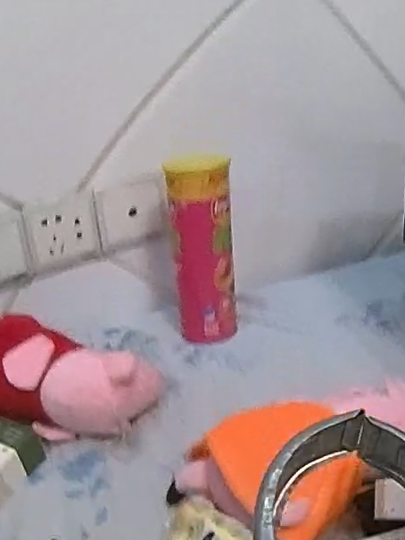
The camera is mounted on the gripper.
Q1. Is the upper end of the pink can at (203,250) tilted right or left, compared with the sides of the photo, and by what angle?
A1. 3° left

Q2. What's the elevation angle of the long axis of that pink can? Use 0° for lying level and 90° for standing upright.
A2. 89°

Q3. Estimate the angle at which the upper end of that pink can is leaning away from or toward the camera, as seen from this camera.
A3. 23° toward the camera

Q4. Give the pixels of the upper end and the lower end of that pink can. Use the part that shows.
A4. (198,158) and (210,343)

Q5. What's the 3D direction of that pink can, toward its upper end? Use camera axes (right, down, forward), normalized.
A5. [-0.08, -0.91, -0.41]

